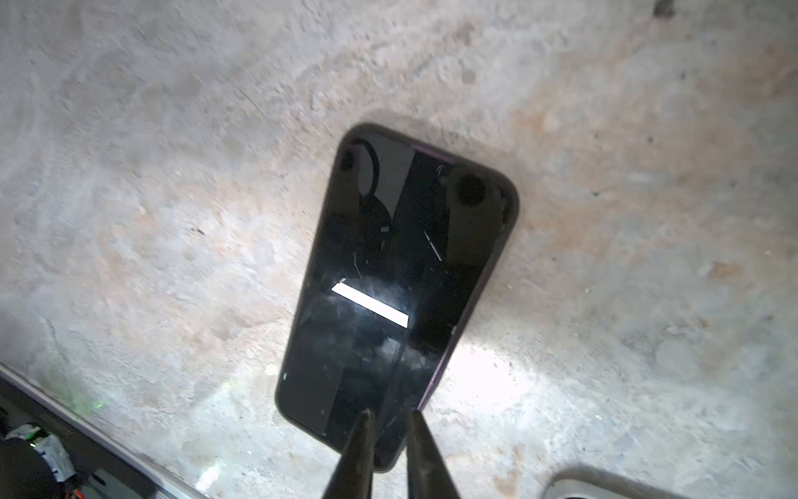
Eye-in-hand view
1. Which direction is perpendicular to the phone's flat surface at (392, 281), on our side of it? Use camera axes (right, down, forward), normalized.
x=-0.22, y=0.19, z=-0.96
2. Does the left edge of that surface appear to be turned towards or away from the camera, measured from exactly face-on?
Away.
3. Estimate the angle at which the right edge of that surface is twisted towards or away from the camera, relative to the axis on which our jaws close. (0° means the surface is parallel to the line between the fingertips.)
16° towards.
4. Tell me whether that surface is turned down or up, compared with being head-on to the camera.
Down.
